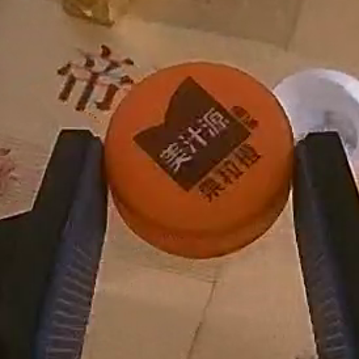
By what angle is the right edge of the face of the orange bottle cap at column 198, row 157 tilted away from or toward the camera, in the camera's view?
2 degrees away
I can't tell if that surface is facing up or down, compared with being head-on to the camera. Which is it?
Up
